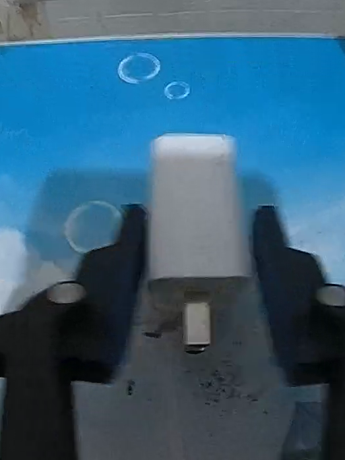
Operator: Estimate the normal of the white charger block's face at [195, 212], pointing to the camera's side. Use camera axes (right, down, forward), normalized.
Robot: (-0.05, -0.39, -0.92)
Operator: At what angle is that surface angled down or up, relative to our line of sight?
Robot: 25° up.
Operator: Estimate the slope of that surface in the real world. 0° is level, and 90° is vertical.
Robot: 3°.
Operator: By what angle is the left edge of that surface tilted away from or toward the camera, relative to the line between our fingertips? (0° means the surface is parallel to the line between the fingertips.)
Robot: 1° away.
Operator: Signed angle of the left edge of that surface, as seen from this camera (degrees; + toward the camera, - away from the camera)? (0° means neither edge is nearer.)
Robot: 0
